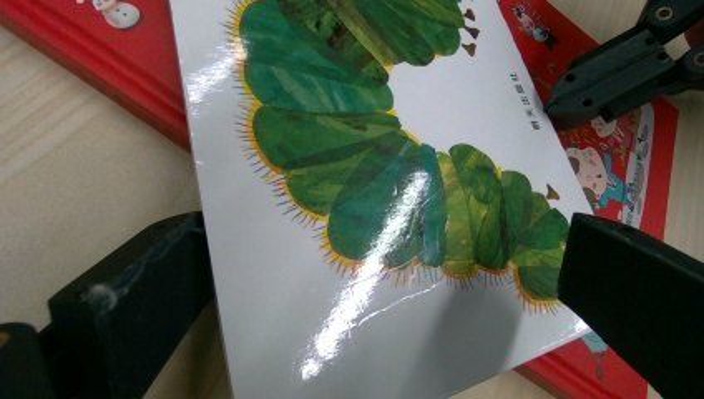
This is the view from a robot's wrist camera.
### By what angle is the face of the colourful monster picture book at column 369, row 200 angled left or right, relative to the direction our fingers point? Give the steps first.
Normal (right, down, forward): x=0.30, y=-0.27, z=-0.92
Fingers: x=0.00, y=-0.30, z=0.95
Result: right by 21 deg

